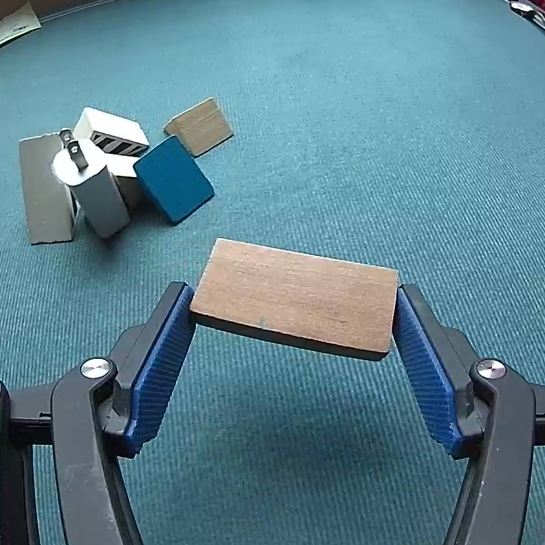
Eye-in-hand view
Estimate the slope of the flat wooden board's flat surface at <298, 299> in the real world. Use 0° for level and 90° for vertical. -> 1°
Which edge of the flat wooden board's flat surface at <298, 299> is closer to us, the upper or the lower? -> the lower edge
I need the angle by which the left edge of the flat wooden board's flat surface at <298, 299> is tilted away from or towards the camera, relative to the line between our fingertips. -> away from the camera by 3°
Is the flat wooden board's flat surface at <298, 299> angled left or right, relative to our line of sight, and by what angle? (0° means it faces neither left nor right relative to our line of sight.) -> left by 1°
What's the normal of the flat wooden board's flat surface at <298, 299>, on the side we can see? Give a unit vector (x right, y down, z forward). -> x=-0.07, y=-0.47, z=-0.88
